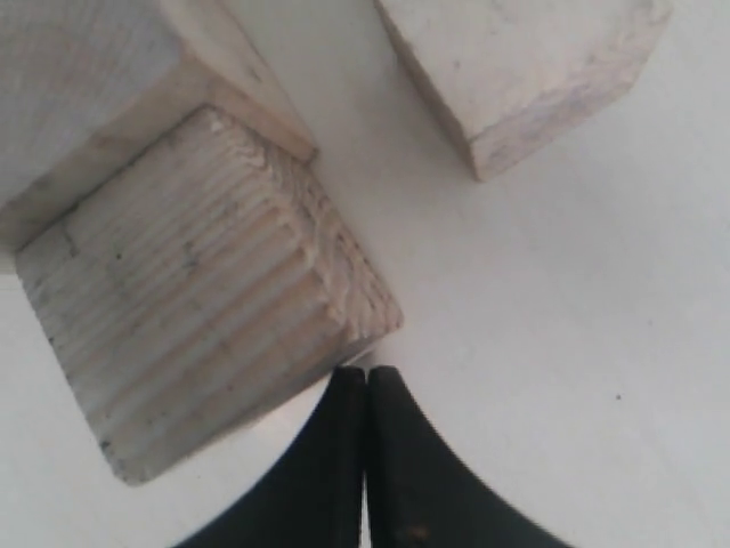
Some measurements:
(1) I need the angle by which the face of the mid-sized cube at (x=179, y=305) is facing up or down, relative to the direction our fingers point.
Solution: up by 23°
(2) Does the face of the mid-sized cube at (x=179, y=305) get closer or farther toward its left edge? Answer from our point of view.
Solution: farther
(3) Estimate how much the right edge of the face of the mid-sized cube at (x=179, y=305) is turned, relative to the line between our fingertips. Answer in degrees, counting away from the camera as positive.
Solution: -16
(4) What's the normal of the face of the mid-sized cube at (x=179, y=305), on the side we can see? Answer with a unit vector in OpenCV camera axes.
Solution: x=-0.25, y=-0.02, z=-0.97
